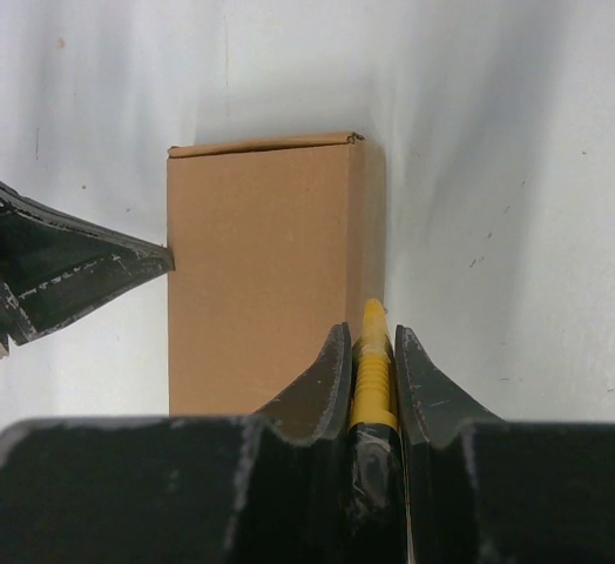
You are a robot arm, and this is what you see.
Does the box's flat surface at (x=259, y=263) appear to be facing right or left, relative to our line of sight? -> Left
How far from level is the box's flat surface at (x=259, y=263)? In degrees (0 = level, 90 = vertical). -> 1°
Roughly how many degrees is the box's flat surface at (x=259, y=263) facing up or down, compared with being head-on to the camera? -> 3° down
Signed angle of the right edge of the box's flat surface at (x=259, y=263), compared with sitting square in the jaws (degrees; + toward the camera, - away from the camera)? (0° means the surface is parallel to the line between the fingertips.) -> 24
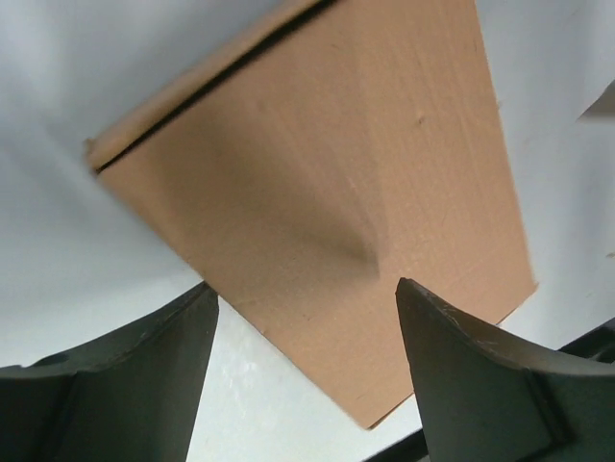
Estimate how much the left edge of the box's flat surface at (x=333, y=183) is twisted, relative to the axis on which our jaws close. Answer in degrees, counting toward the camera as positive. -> 25
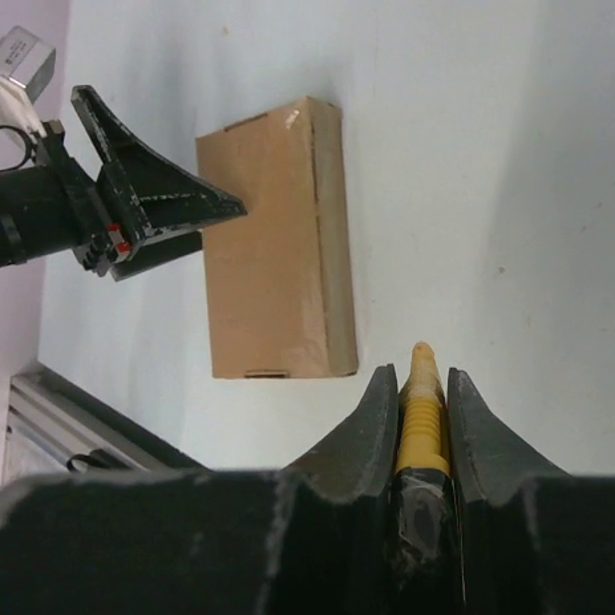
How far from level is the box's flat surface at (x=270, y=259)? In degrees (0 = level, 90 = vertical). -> 1°
